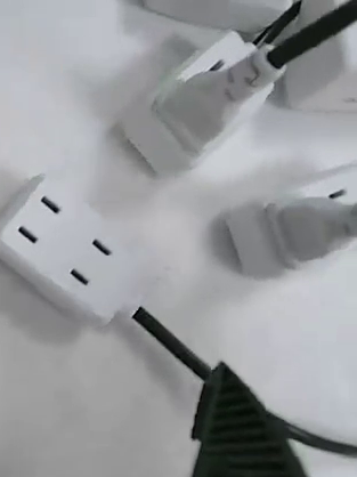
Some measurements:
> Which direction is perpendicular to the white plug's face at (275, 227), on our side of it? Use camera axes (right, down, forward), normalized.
(0.42, 0.06, -0.91)
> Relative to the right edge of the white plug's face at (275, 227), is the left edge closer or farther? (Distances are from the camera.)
closer
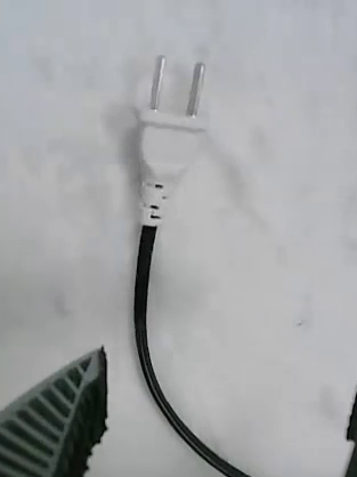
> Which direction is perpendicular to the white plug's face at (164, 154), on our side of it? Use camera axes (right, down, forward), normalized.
(-0.09, 0.27, -0.96)
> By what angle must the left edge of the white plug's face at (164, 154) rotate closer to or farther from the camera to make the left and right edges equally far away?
turn it closer to the camera by 7°
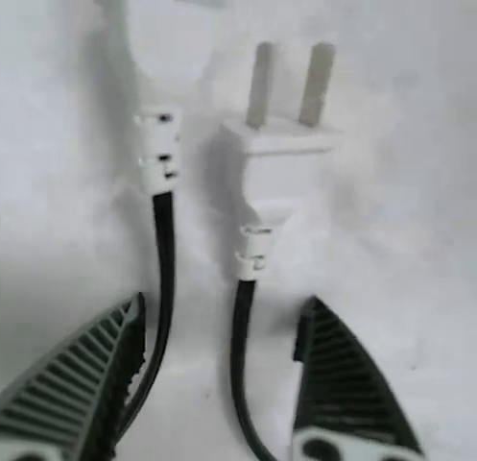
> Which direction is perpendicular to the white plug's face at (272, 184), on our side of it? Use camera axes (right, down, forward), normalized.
(0.17, 0.50, -0.85)
